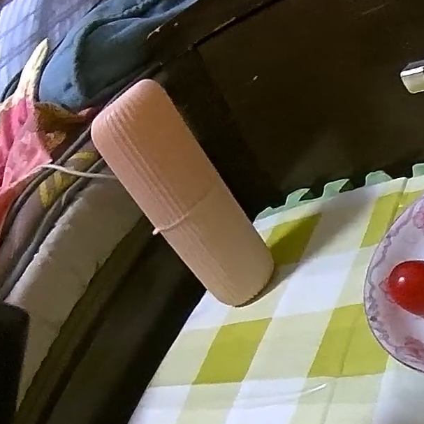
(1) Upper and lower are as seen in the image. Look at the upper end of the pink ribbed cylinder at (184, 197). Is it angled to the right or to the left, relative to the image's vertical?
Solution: left
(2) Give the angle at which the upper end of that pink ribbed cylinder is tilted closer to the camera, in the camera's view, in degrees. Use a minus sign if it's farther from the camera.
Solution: 18
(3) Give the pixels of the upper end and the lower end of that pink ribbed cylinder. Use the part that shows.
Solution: (117, 97) and (257, 295)
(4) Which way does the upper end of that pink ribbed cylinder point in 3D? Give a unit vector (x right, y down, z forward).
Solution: (-0.57, -0.75, -0.34)
